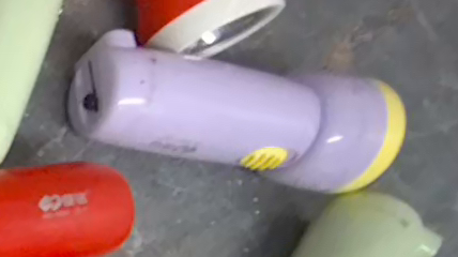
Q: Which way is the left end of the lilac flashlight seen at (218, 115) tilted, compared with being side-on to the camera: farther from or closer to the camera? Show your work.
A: Ends: left (70, 85); right (398, 151)
Axis, right to left (right, down, forward): [-0.74, -0.20, -0.64]
Result: closer to the camera
